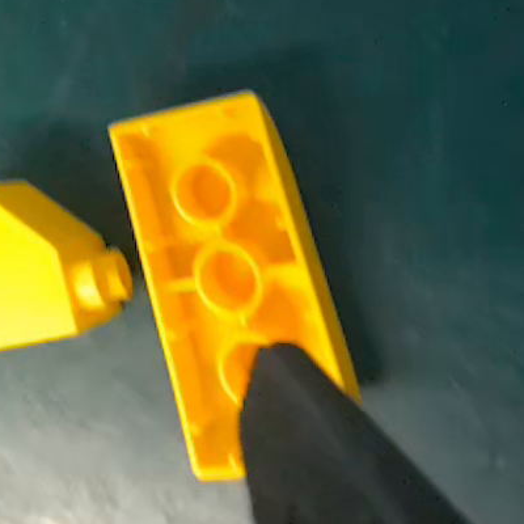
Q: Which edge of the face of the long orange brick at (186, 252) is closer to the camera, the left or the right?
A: right
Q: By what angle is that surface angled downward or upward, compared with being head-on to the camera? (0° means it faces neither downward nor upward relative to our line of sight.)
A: down by 3 degrees
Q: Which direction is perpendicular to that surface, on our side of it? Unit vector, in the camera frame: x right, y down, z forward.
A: (-0.10, 0.06, -0.99)
